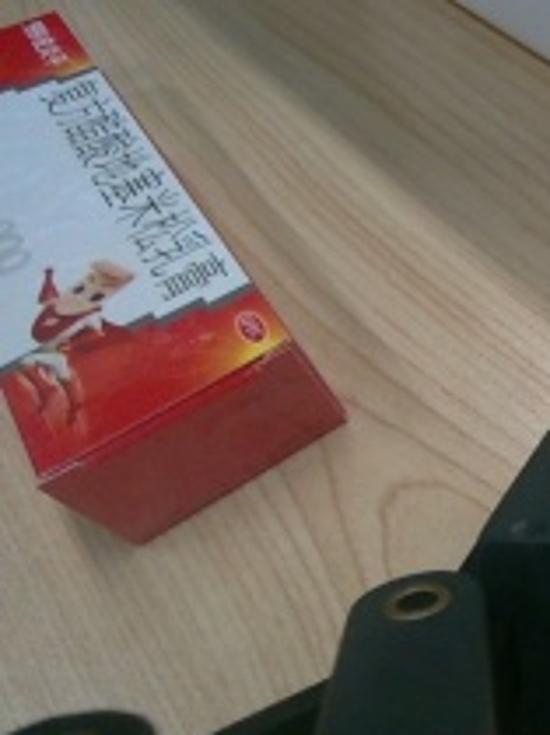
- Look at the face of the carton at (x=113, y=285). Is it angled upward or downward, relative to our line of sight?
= up
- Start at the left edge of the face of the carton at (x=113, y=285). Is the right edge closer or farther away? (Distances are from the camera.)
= closer
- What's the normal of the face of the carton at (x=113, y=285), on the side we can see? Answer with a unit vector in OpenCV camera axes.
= [-0.45, -0.59, -0.67]
